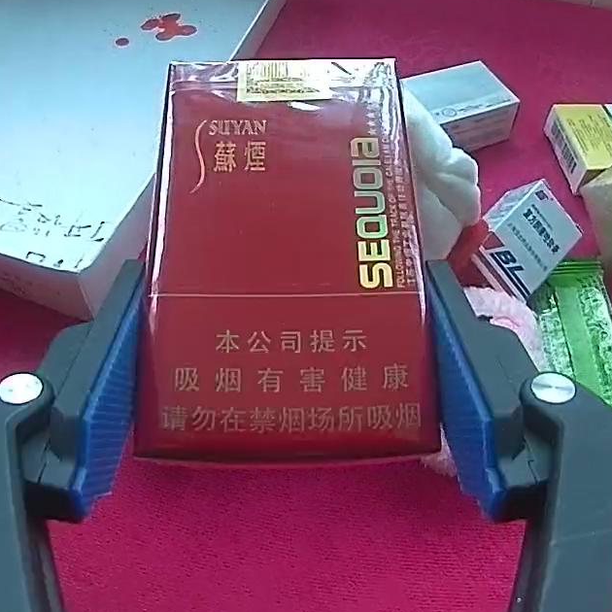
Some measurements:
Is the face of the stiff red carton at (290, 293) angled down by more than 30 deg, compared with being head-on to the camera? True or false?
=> False
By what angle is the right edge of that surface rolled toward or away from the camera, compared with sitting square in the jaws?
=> 1 deg toward
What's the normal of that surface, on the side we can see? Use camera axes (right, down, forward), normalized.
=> x=0.01, y=-0.26, z=-0.97
